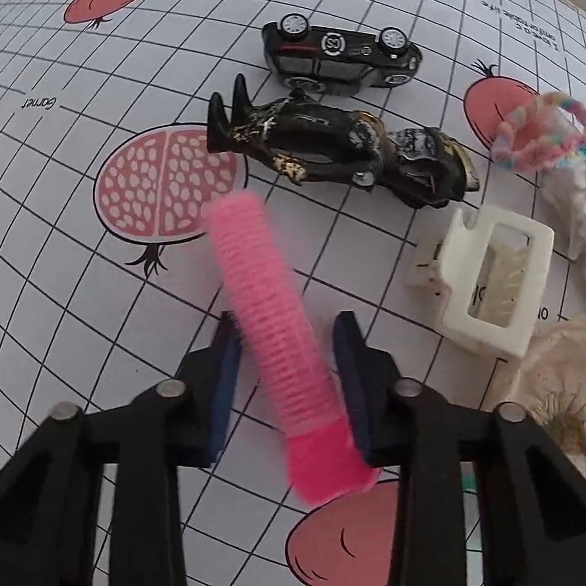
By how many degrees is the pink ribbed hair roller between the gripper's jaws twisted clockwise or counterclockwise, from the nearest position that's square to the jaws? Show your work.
Ends: upper x=227, y=194; lower x=345, y=497
Axis, lower to upper (right, down, forward): x=-0.36, y=-0.92, z=0.14
Fingers: x=-0.03, y=-0.43, z=0.90
Result: 25° counterclockwise
